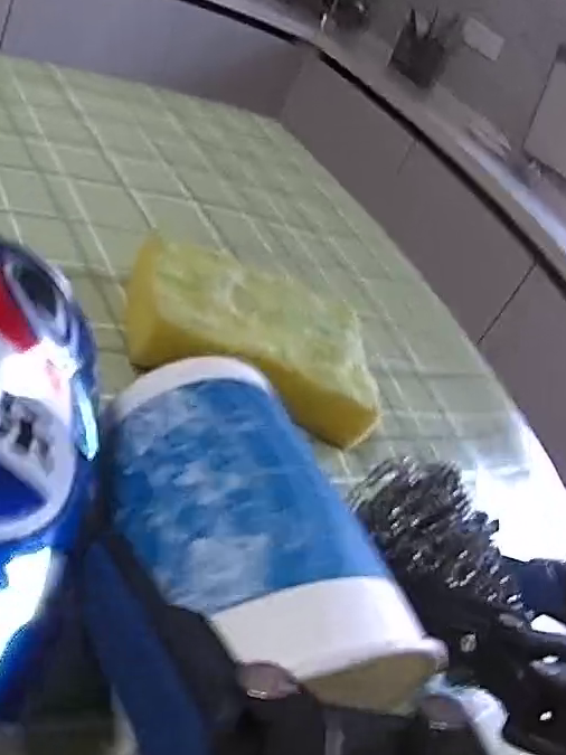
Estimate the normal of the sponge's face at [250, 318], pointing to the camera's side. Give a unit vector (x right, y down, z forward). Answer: (0.54, -0.64, -0.55)
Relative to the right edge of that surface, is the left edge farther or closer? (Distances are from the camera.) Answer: Closer
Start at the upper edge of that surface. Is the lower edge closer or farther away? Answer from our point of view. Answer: Closer
